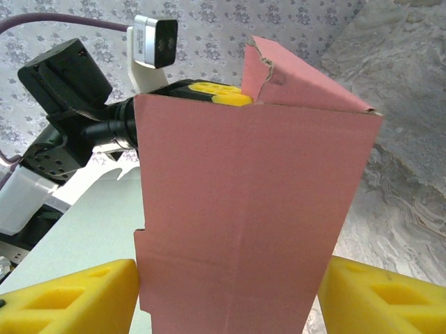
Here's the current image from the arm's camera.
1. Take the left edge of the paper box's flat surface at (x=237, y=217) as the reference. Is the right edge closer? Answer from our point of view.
Yes.
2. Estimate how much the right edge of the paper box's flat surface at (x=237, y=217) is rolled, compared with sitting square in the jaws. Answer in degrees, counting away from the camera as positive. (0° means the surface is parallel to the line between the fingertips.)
-10
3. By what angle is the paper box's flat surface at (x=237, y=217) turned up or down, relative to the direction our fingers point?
3 degrees up.
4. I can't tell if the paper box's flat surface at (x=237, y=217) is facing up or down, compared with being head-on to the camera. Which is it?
Down.
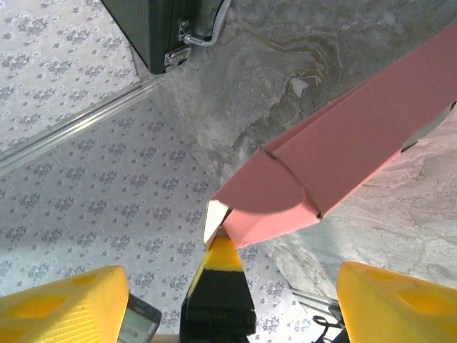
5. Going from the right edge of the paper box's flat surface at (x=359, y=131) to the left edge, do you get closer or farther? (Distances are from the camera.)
Closer.
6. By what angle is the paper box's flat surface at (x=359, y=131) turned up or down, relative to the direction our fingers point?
45 degrees up.
